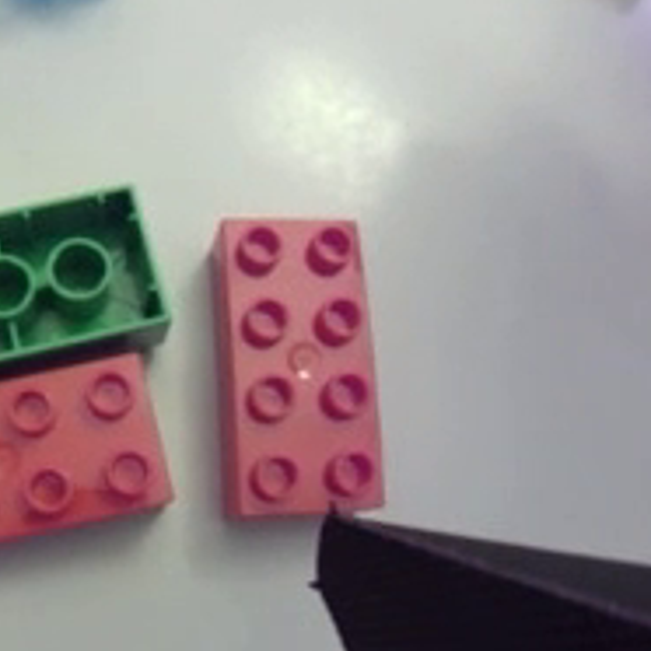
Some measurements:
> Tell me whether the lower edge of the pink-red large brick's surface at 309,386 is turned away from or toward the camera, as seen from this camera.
toward the camera
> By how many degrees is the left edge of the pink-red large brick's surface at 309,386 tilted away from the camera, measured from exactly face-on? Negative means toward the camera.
-17
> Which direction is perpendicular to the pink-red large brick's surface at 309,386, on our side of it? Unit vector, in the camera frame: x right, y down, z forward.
[0.30, -0.26, -0.92]
